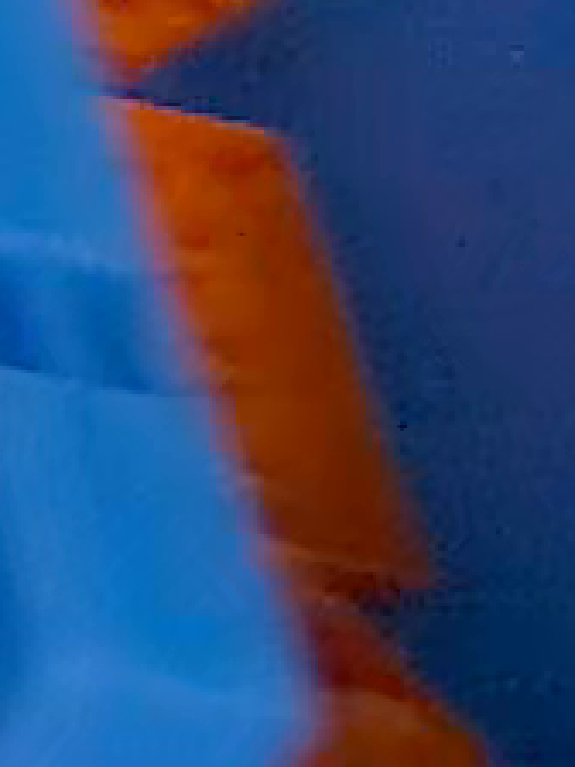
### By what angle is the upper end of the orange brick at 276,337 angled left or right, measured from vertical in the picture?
20 degrees left

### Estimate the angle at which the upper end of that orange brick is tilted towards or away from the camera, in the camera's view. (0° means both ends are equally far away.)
14 degrees away

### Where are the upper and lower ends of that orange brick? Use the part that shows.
184,91 and 372,599

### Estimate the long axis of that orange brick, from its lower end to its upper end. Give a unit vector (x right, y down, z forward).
x=-0.24, y=-0.94, z=0.23

